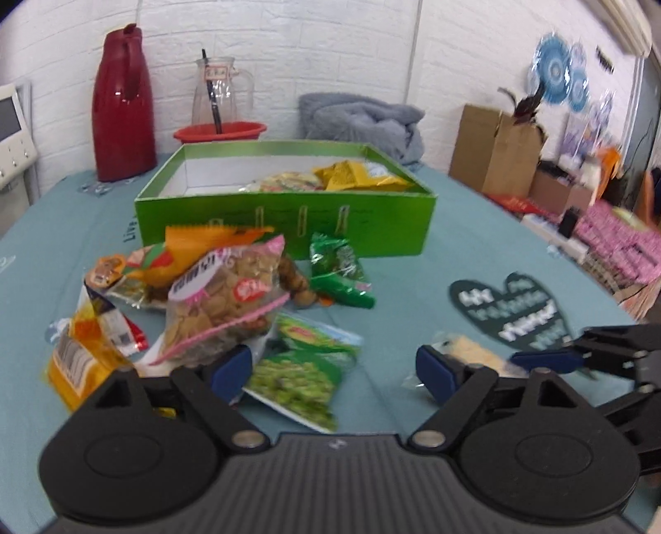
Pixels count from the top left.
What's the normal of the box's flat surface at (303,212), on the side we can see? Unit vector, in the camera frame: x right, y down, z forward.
[0.22, 0.59, -0.78]
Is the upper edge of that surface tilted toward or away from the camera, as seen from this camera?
Toward
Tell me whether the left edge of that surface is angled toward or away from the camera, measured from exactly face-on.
Toward
